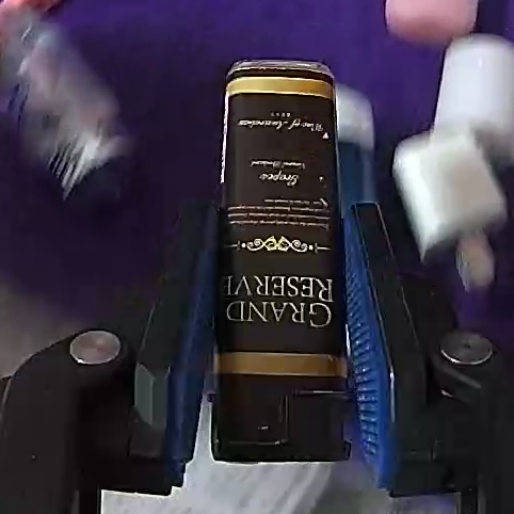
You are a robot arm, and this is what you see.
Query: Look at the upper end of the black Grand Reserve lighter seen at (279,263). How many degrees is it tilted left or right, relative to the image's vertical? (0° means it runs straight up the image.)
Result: 0 deg
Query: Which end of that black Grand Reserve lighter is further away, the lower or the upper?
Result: Upper
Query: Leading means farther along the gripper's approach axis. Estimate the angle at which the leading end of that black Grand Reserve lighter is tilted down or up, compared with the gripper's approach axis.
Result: Up by 42 deg
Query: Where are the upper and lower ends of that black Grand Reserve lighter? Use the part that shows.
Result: (278,60) and (279,463)
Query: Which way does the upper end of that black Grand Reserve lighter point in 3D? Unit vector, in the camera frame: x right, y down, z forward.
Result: x=0.01, y=-0.96, z=0.26
